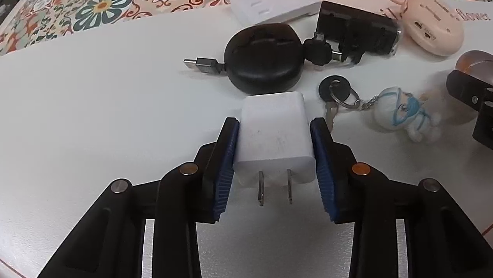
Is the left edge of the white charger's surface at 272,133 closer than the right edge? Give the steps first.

Normal (right, down, forward): x=-0.20, y=-0.63, z=-0.75
Result: No

